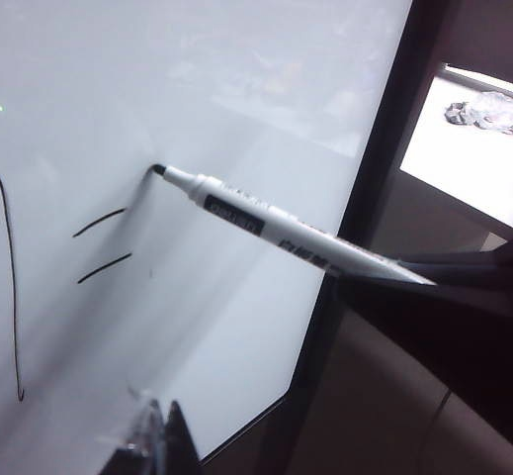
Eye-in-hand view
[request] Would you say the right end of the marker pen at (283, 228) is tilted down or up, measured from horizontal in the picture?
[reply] Down
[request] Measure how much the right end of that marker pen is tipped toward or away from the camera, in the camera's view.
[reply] 0 deg
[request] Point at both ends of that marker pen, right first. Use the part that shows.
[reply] (428, 296) and (152, 167)
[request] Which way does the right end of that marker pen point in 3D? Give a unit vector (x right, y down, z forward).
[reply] x=0.90, y=0.43, z=-0.04
